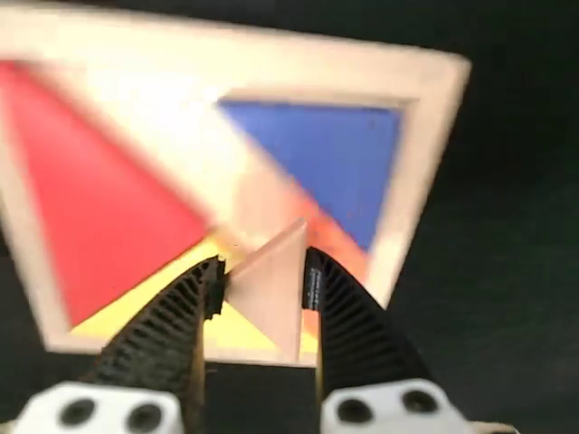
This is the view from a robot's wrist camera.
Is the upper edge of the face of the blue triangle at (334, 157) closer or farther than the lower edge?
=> Closer.
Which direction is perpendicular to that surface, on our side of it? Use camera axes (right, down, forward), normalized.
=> (0.00, 0.58, -0.82)
